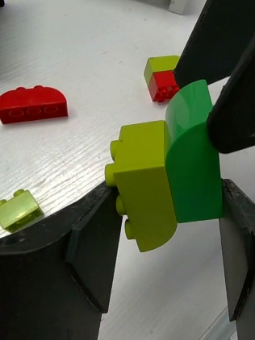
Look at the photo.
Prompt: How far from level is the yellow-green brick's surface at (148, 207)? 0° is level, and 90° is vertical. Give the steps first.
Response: Normal (right, down, forward): x=-0.08, y=0.64, z=-0.77
Up: x=0.11, y=-0.30, z=-0.95
Result: 58 degrees

